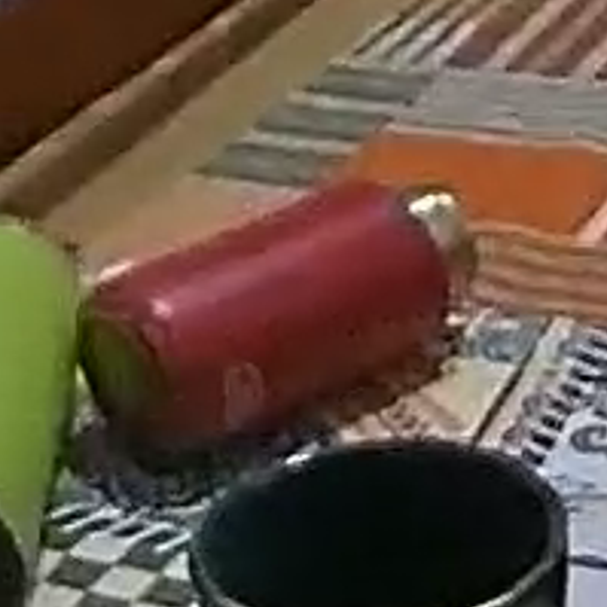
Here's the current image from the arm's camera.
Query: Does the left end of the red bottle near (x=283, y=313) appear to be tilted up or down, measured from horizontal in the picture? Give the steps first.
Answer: Ends: left (x=92, y=389); right (x=472, y=231)
Result: down
